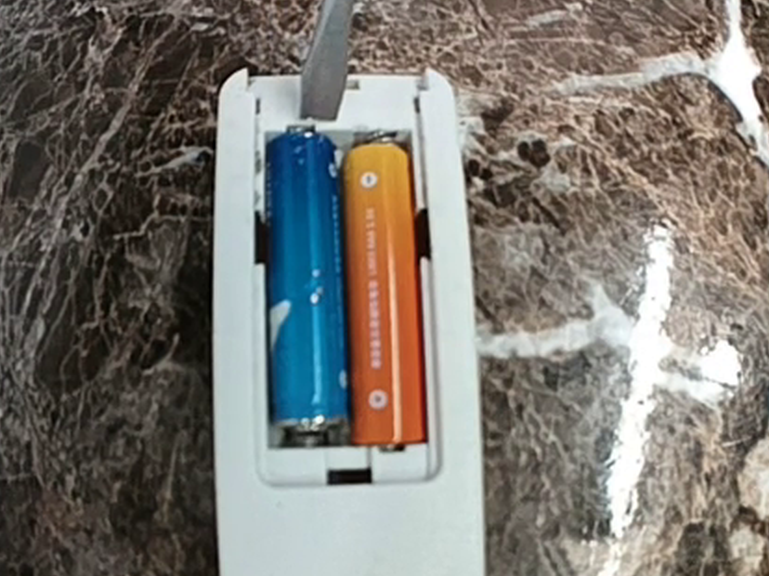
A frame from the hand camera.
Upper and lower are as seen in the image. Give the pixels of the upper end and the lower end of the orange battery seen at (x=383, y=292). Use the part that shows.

(x=376, y=140) and (x=389, y=445)

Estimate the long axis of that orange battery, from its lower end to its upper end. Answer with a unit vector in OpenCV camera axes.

[-0.04, -0.97, 0.26]

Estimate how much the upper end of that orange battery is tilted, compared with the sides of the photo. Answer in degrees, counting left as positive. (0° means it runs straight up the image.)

2

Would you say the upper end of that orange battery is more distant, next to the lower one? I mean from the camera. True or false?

true

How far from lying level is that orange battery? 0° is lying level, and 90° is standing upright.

1 degree

